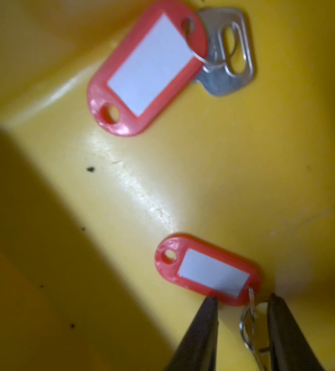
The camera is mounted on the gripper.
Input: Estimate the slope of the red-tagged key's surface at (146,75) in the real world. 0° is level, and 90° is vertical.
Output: 3 deg.
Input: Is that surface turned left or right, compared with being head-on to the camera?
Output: Left.
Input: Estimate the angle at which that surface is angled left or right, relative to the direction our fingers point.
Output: Right by 5 deg.
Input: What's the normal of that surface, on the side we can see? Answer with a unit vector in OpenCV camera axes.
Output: [-0.25, 0.32, -0.91]
